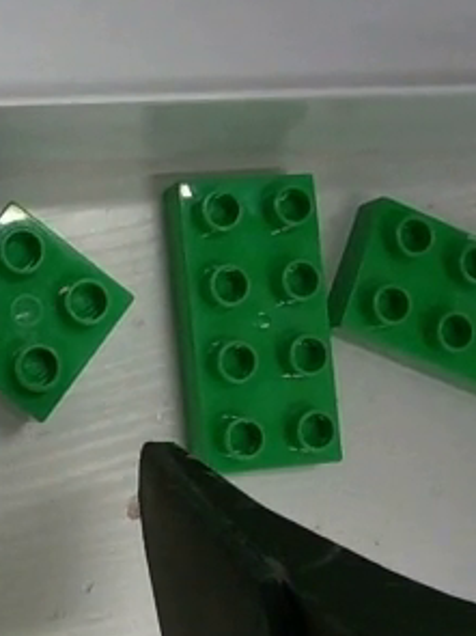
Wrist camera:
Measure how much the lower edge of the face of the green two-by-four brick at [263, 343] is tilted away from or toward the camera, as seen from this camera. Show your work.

Normal (right, down, forward): x=0.36, y=-0.10, z=-0.93
Result: 4 deg toward the camera

